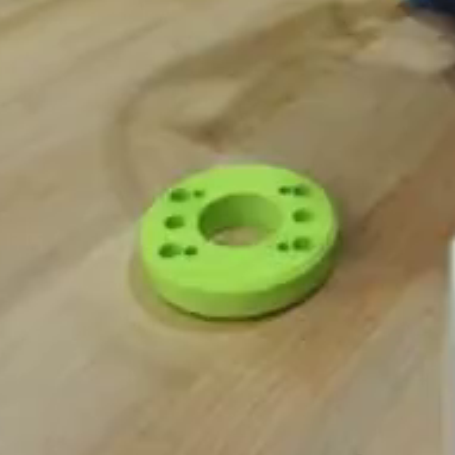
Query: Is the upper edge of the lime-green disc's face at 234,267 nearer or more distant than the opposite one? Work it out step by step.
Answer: Normal (right, down, forward): (-0.09, -0.74, -0.67)
Result: more distant
